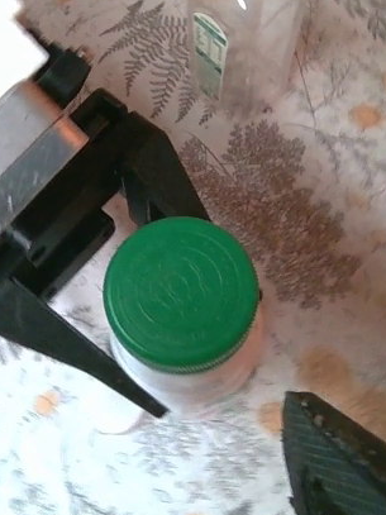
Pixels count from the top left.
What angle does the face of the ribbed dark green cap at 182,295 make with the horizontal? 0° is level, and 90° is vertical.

3°

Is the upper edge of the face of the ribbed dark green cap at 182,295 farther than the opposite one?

yes

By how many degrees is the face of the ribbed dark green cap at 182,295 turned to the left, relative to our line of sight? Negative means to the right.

-1

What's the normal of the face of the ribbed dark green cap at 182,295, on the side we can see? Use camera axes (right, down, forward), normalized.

[0.03, -0.30, -0.95]

